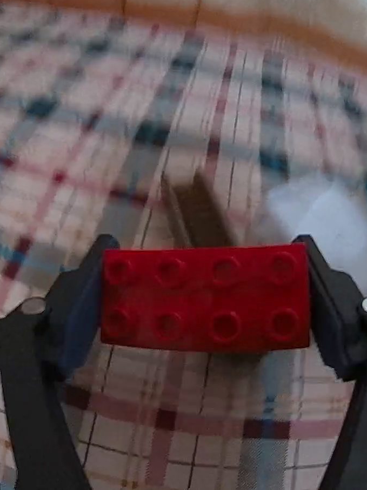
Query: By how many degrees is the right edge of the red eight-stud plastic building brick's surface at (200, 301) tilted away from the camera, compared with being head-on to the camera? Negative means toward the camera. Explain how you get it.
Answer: Normal (right, down, forward): x=-0.22, y=-0.10, z=-0.97
Result: -10
